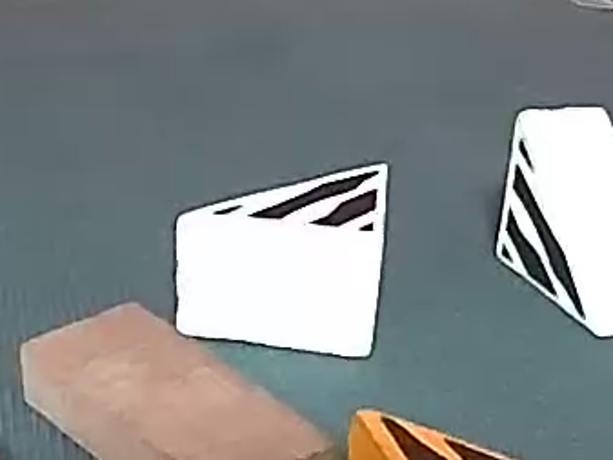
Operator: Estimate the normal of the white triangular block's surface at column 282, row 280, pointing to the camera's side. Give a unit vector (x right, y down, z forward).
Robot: (-0.06, 0.42, -0.91)
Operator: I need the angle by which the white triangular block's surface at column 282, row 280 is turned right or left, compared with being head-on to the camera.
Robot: left by 5 degrees
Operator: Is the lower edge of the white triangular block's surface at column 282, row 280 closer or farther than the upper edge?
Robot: farther
